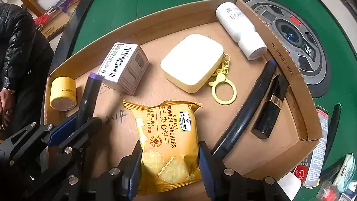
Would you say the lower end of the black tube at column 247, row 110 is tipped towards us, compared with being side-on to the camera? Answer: yes
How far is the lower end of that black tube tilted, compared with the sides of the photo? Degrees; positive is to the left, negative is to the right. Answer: 31
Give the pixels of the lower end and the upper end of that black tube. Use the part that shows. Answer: column 215, row 157 and column 273, row 60
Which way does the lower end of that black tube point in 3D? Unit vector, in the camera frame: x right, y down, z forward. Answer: [-0.62, 0.77, -0.16]
